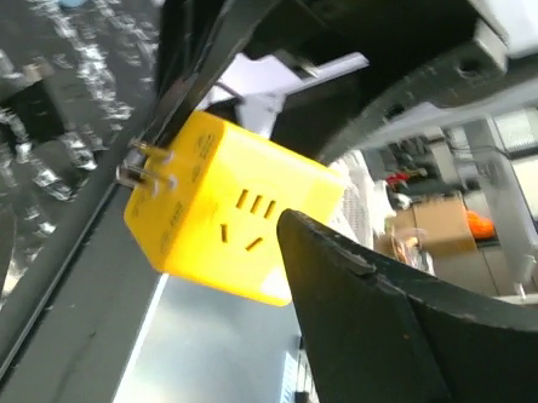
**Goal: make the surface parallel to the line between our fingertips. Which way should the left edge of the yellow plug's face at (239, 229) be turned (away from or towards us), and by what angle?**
turn it away from us by 16 degrees

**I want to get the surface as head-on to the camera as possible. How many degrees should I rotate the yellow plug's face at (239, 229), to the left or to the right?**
turn it to the left by 28 degrees

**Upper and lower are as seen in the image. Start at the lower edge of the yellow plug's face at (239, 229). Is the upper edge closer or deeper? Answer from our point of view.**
closer

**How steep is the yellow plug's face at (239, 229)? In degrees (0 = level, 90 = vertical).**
48 degrees

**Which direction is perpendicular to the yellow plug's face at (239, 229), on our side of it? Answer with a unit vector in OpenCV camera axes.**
x=0.49, y=0.30, z=-0.82

